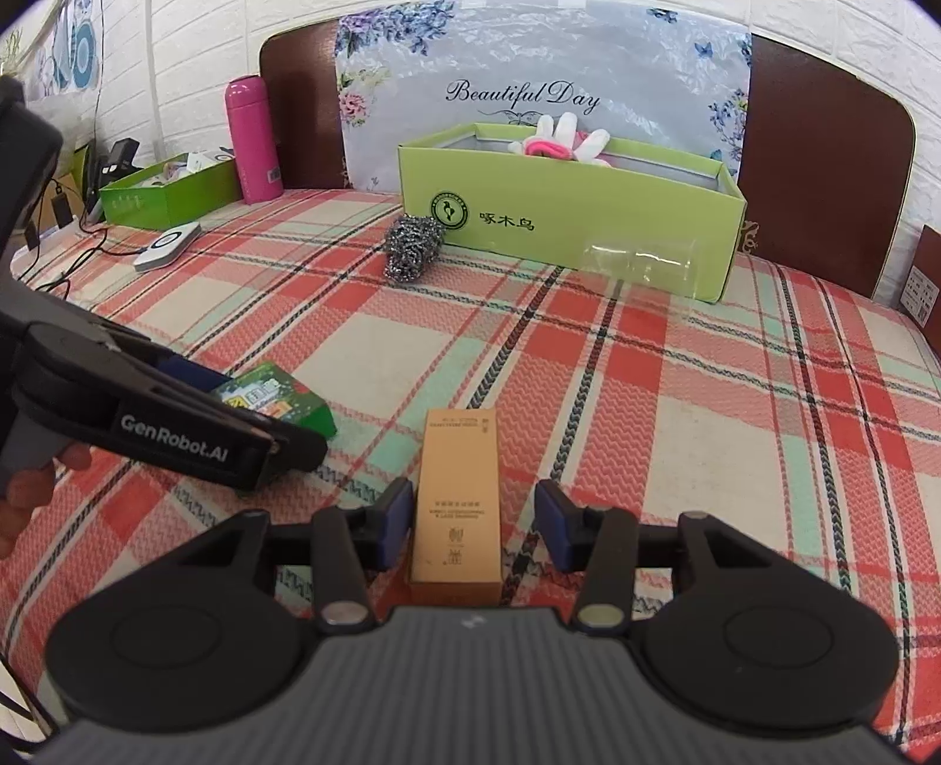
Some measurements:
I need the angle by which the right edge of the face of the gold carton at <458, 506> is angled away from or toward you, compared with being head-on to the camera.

toward by 5 degrees

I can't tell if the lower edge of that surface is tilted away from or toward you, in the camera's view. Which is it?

toward

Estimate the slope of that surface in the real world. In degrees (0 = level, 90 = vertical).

3 degrees

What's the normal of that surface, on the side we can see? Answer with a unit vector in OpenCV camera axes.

x=-0.05, y=-0.75, z=-0.65

